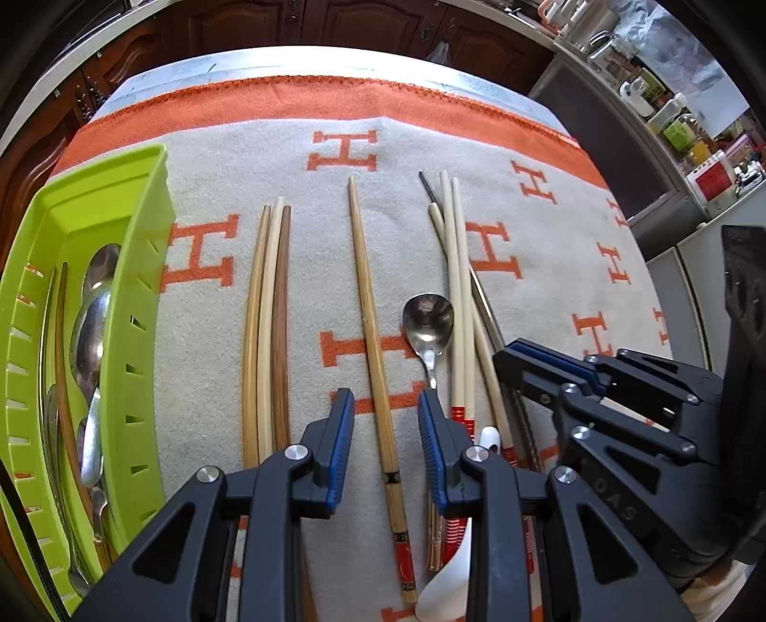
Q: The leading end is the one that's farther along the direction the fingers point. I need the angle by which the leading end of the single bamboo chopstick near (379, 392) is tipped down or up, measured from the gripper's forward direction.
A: Up by 58°
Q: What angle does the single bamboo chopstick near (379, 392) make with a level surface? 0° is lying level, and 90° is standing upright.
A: 1°
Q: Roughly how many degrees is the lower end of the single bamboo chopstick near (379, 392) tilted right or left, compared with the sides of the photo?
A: Right by 8°
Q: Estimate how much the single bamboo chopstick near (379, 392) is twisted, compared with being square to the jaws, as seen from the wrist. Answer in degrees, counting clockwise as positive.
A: -9
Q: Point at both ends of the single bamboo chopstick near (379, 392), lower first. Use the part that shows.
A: (411, 603) and (351, 176)
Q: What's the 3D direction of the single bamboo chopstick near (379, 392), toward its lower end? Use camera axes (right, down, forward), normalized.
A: (0.14, 0.94, -0.32)
